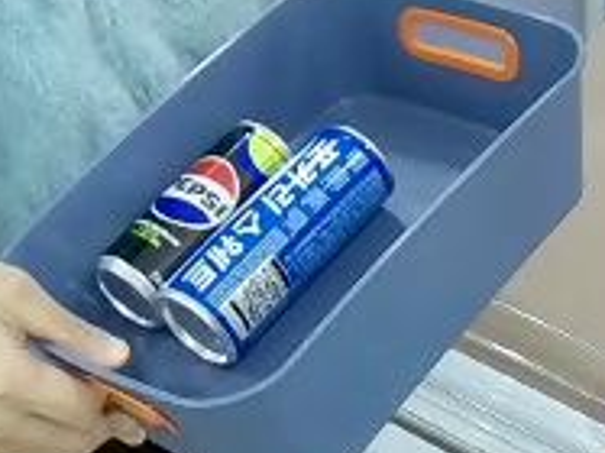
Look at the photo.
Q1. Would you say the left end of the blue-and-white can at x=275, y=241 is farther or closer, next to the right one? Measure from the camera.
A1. Closer.

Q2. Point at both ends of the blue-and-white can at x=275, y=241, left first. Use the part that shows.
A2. x=179, y=338 and x=375, y=148

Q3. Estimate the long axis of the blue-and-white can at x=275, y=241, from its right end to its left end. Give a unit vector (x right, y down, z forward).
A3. x=-0.64, y=0.62, z=-0.45

